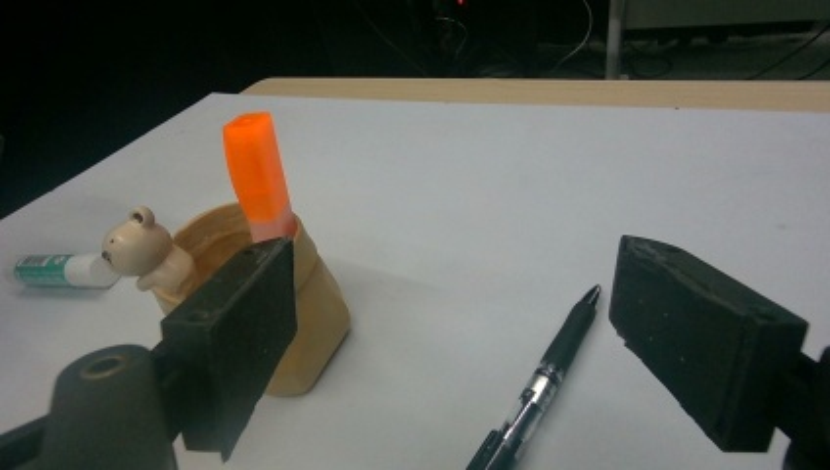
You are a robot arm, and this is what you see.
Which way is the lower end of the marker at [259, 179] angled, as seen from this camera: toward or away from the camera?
away
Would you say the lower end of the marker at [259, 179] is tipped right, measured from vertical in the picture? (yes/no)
yes
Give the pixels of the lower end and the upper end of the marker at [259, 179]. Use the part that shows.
[276, 239] and [243, 114]
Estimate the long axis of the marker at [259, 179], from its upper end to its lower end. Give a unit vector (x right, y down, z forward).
(0.09, 0.89, 0.45)
